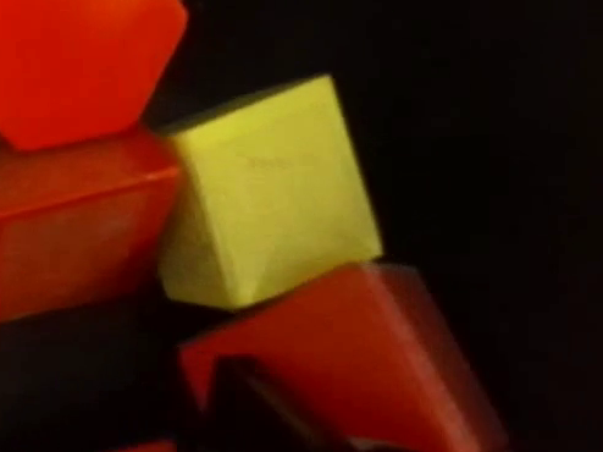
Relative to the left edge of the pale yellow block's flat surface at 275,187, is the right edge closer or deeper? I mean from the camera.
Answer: Deeper.
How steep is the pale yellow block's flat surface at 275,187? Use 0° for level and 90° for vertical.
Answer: 12°.
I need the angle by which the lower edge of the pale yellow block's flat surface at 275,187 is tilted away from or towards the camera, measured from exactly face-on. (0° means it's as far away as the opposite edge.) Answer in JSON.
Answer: {"direction": "towards", "degrees": 7}
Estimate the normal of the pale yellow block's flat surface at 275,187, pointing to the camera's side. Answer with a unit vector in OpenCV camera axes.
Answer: (0.55, -0.07, -0.83)
